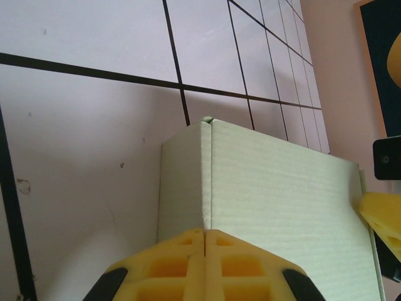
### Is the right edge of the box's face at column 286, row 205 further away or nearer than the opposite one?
Further away

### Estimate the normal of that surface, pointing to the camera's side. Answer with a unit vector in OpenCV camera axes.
(0.60, -0.19, -0.78)

